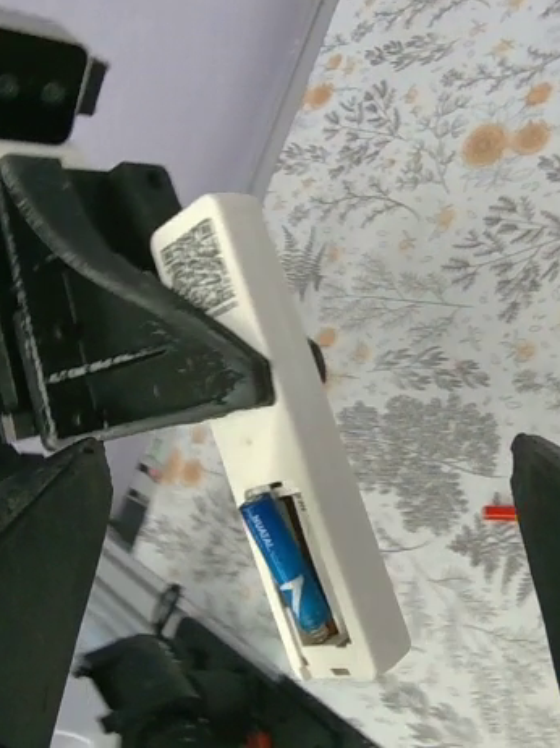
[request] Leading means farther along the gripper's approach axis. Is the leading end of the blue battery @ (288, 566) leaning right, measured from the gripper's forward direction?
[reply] no
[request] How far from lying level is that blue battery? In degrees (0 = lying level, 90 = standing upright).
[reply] 31°
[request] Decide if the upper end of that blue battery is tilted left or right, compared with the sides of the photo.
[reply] left
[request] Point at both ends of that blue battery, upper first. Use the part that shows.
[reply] (253, 497) and (325, 639)
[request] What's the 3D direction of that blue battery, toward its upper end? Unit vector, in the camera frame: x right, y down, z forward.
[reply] [-0.45, -0.89, 0.02]
